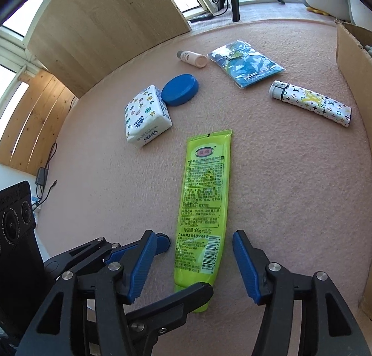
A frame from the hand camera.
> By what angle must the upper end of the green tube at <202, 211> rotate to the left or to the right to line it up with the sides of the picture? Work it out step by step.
Ends: upper <211, 127>; lower <192, 294>
Result: turn it 6 deg to the left
